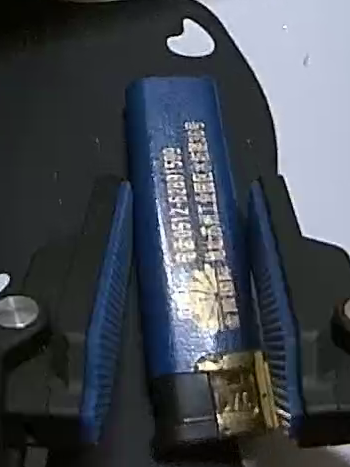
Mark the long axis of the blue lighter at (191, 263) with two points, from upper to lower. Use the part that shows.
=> (166, 75) and (218, 448)
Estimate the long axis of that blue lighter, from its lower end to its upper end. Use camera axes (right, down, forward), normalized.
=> [-0.12, -0.94, 0.33]
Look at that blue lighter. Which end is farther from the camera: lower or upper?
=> upper
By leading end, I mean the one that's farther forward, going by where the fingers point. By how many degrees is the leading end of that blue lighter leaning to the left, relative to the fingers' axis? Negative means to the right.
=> 9
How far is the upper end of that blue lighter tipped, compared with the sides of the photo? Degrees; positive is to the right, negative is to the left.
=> -8
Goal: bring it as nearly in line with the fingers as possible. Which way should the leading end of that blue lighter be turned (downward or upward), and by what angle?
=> turn it down by 37°
